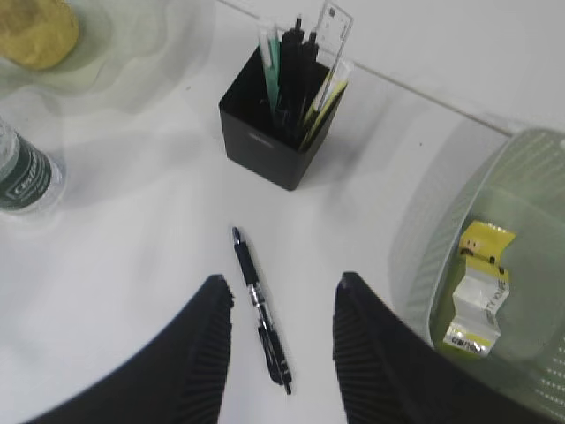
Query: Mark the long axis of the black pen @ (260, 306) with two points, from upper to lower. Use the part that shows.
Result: (234, 227) and (287, 395)
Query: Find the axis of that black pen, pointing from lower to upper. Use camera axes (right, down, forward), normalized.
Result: [-0.32, -0.92, 0.21]
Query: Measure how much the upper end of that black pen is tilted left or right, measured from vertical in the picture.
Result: left by 17°
